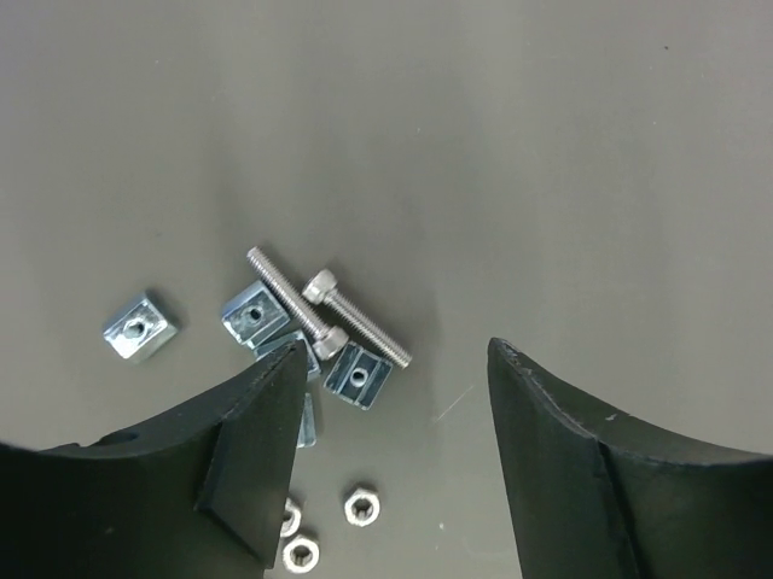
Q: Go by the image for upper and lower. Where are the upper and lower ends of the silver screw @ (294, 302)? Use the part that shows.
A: (249, 250) and (337, 352)
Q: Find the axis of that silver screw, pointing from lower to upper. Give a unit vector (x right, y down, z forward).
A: x=-0.65, y=-0.76, z=-0.06
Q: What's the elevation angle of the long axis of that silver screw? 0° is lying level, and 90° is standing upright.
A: 2 degrees
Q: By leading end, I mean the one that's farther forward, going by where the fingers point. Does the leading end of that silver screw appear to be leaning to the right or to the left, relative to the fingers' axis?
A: left
